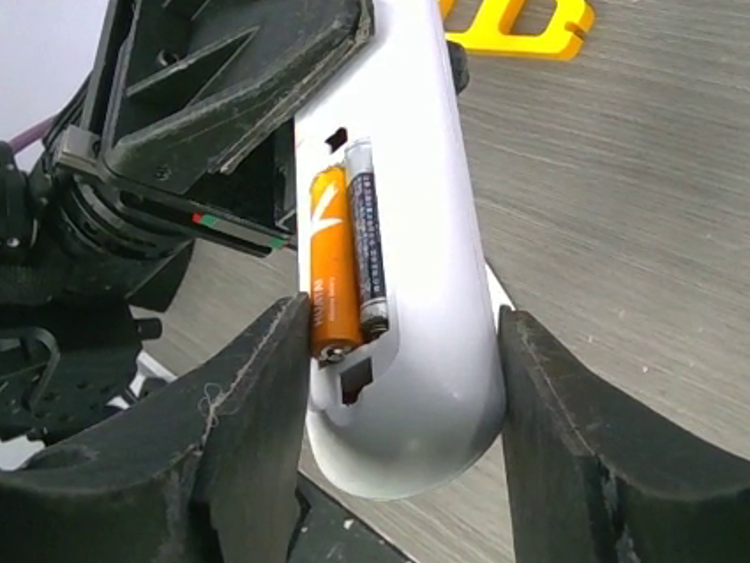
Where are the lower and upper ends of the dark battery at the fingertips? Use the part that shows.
(378, 339) and (358, 140)
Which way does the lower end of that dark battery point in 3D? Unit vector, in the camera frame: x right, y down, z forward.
[0.09, 0.88, -0.47]
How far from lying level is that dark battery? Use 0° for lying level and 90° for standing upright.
13 deg
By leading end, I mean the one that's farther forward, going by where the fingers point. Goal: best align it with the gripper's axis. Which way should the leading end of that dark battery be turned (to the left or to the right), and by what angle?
turn it to the right by 7 deg
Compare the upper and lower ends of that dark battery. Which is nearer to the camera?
the lower end
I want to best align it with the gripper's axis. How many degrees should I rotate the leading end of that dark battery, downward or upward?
turn it downward by 8 deg
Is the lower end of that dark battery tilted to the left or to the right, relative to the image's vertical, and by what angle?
to the right by 6 deg
